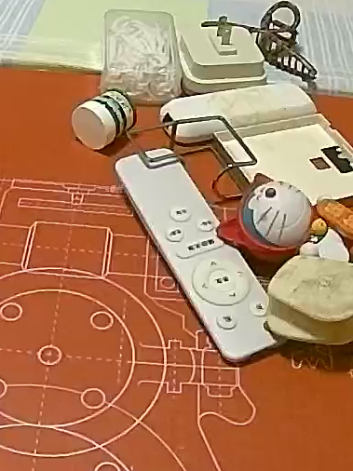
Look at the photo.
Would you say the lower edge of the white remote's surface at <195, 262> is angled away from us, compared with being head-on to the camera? No.
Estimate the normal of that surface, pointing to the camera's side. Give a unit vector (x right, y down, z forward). [0.08, -0.62, -0.78]
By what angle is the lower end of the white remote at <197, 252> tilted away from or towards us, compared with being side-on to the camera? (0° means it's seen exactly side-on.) Towards us by 32 deg.
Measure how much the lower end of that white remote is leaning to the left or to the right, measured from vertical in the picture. To the right by 30 deg.
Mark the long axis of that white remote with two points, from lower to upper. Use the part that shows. <258, 356> and <138, 148>
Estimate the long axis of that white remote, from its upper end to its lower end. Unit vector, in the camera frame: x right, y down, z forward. [0.41, 0.73, -0.54]
